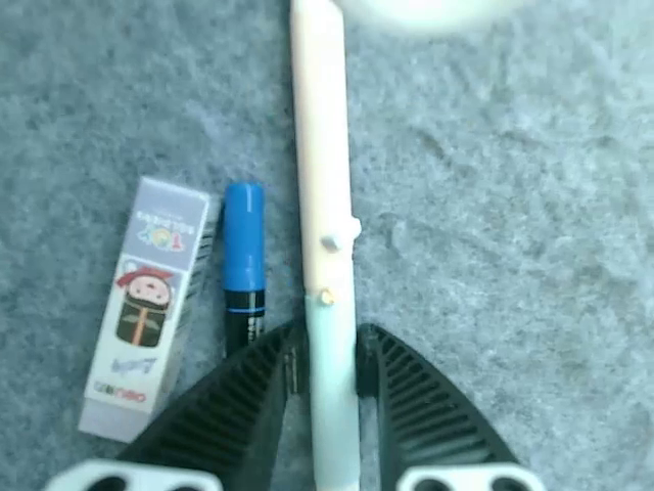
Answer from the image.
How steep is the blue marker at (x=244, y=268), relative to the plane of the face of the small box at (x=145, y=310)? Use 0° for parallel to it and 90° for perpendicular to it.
4°
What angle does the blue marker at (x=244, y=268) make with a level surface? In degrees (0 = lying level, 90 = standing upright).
3°
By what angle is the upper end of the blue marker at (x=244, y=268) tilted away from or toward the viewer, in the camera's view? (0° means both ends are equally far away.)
12° toward the viewer
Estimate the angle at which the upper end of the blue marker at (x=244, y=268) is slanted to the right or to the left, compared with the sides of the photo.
0°
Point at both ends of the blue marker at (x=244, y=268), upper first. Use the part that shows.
(x=245, y=182) and (x=243, y=356)
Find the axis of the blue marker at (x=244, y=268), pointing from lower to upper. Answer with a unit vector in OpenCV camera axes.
(0.04, -0.99, -0.15)
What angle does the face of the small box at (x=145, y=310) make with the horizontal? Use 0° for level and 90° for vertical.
1°
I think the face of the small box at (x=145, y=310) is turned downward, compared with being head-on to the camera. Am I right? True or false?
True
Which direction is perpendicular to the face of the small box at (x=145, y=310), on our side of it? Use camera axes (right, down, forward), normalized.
(0.01, 0.09, -1.00)
